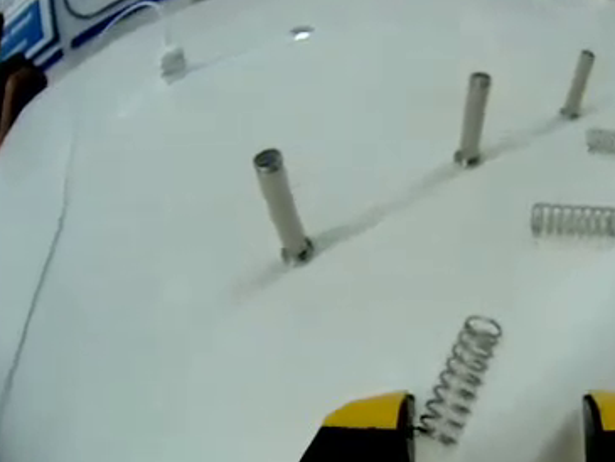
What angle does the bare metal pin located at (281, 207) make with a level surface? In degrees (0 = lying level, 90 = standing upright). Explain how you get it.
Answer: Ends: upper (264, 150); lower (302, 263)
Axis, lower to upper (right, down, forward): x=-0.22, y=-0.65, z=-0.73
Up: x=-0.22, y=-0.65, z=-0.73
Result: 90 deg.
